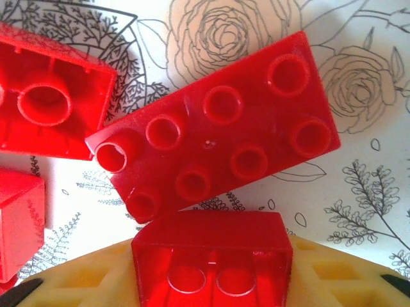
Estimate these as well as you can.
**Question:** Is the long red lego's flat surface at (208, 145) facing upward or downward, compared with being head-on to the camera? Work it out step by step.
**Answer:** Normal (right, down, forward): x=-0.09, y=0.34, z=-0.93
Result: downward

